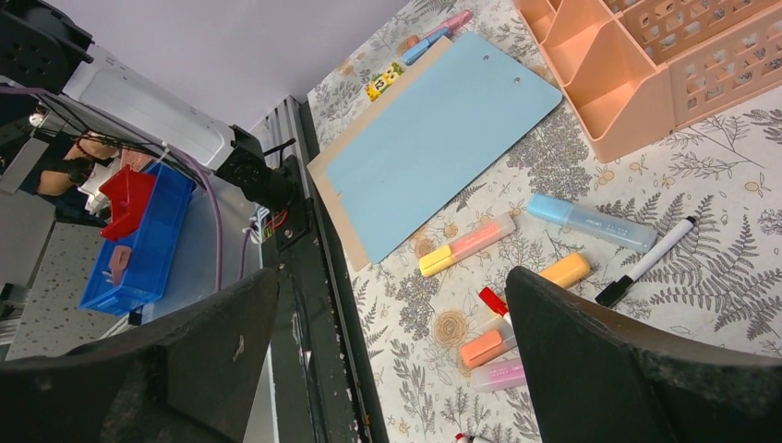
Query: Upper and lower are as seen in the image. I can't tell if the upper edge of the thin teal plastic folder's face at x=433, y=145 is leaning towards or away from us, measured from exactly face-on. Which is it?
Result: Away
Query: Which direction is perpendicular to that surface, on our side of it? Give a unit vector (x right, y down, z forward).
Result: [-0.56, -0.37, -0.74]
